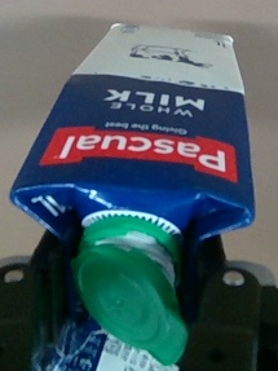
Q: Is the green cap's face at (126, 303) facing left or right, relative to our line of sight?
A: left
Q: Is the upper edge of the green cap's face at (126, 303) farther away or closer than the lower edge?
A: closer
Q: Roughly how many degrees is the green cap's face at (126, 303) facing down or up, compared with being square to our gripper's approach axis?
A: 7° down
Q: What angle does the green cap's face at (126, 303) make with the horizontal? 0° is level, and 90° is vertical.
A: 22°
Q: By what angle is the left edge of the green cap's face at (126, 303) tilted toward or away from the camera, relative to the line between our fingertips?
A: 21° away
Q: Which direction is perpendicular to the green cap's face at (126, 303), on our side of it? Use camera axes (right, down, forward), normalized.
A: (-0.41, 0.40, -0.82)
